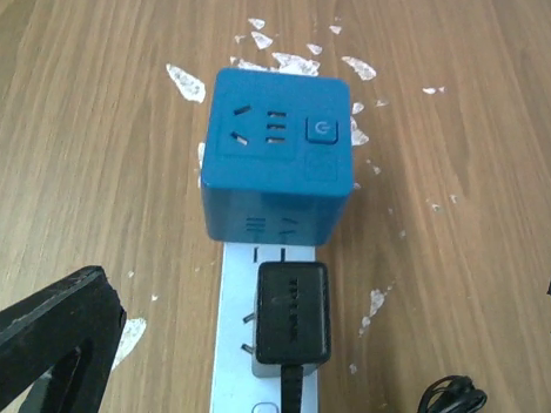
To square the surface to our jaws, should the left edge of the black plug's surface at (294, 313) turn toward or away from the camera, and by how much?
Turn it away from the camera by 9 degrees
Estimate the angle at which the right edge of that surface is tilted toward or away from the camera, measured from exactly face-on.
Away from the camera by 4 degrees
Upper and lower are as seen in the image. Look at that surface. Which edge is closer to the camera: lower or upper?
The lower edge
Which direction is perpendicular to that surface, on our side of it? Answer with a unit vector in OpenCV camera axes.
(0.04, -0.38, -0.92)
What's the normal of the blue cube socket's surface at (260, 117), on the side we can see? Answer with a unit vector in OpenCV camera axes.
(0.07, -0.38, -0.92)
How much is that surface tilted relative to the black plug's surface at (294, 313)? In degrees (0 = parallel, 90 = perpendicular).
2 degrees
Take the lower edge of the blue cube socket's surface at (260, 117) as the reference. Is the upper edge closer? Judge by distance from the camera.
Nope
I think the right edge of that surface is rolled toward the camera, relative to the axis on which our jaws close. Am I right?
Nope
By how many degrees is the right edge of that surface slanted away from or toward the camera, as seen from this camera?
Away from the camera by 3 degrees
